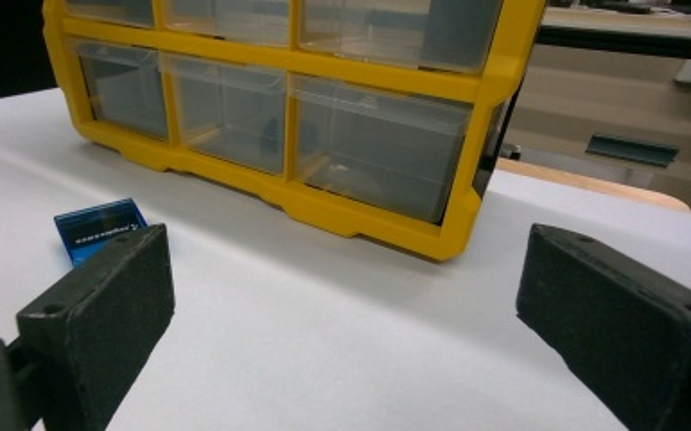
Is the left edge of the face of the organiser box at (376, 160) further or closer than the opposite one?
further

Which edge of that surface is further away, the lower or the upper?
lower

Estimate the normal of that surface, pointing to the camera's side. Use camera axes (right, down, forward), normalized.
[-0.43, 0.44, -0.78]

